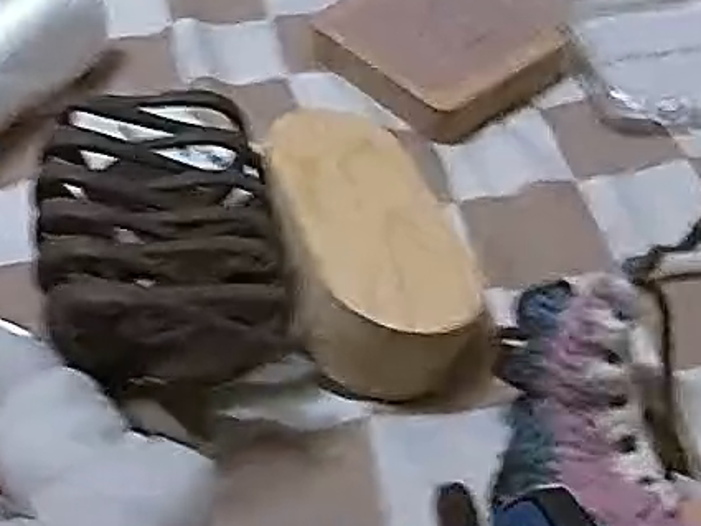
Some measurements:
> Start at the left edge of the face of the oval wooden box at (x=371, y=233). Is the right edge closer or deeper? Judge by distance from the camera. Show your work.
Normal (right, down, forward): [0.24, -0.73, -0.64]
Result: Deeper.
